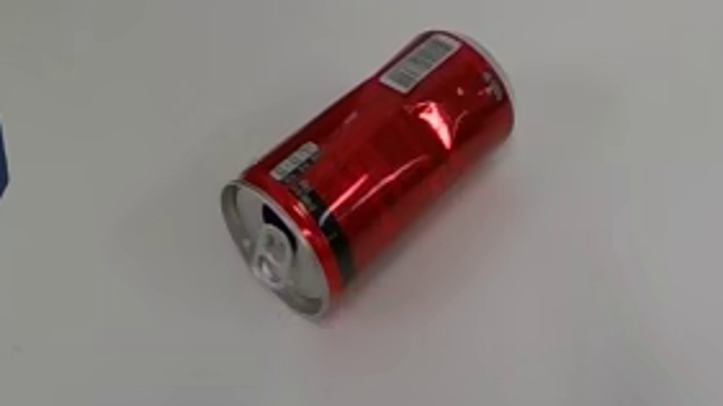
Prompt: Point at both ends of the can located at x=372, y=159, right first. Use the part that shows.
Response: x=484, y=51 and x=254, y=273

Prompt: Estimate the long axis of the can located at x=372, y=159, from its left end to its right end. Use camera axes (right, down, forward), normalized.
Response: [0.67, -0.63, 0.40]

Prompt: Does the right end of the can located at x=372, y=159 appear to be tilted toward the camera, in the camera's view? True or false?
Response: False.

